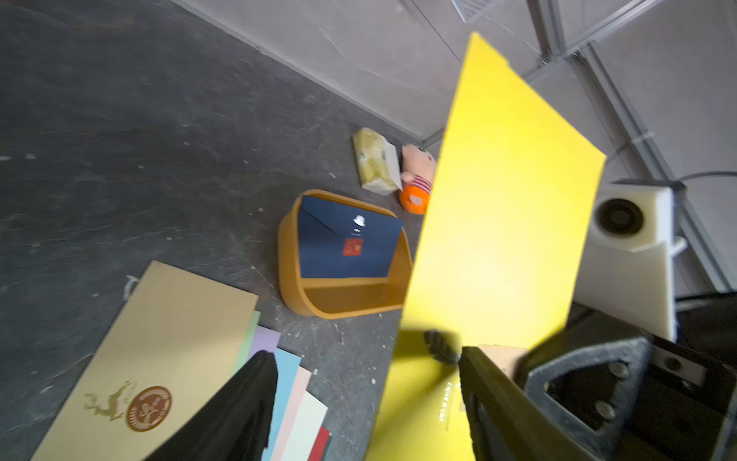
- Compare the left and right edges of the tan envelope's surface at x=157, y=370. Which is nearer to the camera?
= left
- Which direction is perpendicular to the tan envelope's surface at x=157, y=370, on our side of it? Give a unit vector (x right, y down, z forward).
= [0.70, -0.33, -0.63]
